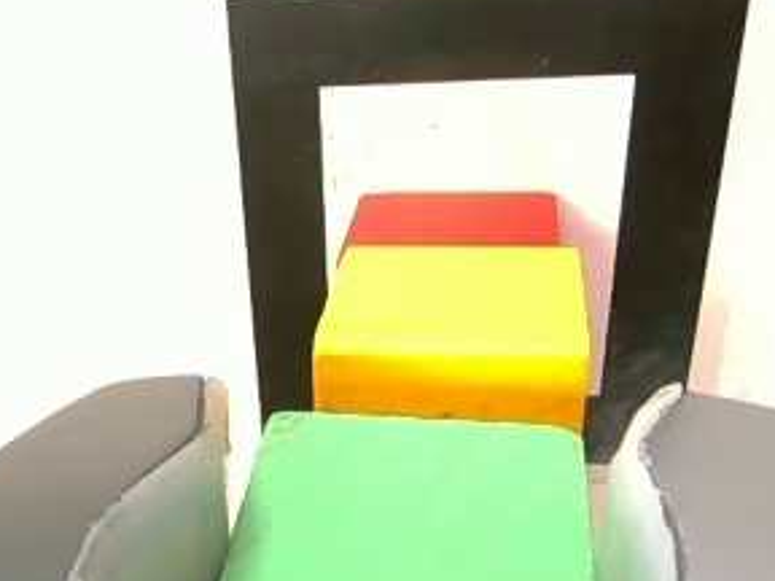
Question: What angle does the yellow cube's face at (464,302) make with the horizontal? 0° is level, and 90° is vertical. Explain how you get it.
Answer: Normal (right, down, forward): x=0.00, y=-0.91, z=-0.41
Up: x=-0.09, y=0.38, z=-0.92
Result: 88°

